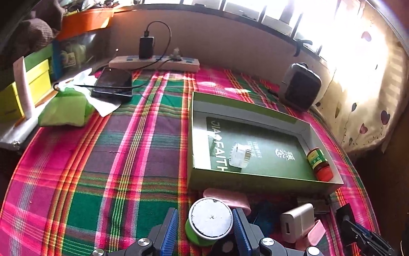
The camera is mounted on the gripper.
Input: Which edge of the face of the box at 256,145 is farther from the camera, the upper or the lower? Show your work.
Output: Normal (right, down, forward): [0.22, -0.76, -0.61]
Result: upper
